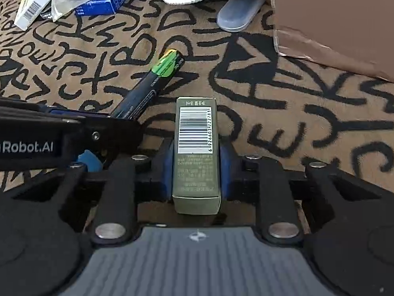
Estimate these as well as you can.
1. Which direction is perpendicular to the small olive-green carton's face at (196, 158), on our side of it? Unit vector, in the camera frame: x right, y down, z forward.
(-0.06, -0.61, -0.79)
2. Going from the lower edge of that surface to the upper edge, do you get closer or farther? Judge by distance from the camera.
Farther
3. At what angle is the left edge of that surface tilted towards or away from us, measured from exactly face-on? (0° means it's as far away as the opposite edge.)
4 deg away
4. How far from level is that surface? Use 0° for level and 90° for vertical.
11 deg
